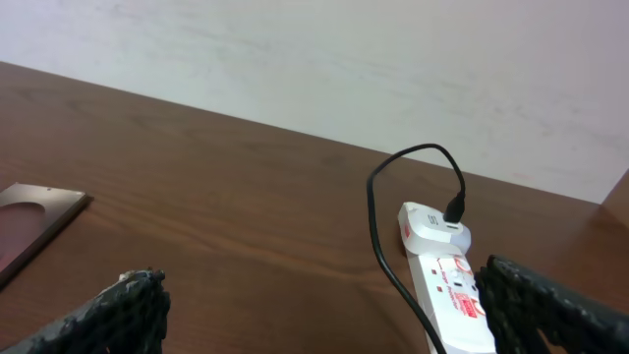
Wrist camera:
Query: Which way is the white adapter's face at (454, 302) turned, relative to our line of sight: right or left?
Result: right
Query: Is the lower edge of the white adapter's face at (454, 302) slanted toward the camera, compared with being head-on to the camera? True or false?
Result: true
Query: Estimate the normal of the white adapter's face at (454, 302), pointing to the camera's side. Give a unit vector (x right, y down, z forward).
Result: x=0.18, y=-0.85, z=-0.49
